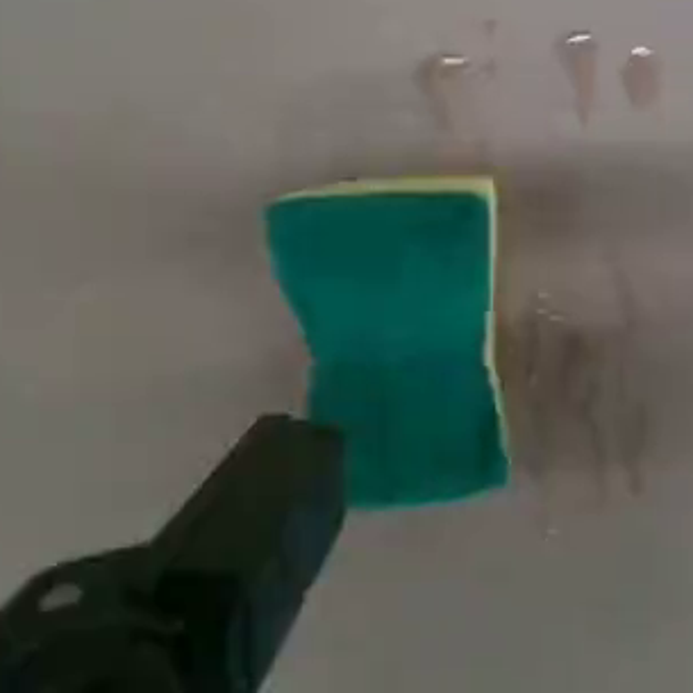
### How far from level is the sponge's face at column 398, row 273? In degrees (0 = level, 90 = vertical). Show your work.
Normal (right, down, forward): x=-0.23, y=0.41, z=-0.88
Up: x=-0.25, y=0.36, z=-0.90
Result: 3°

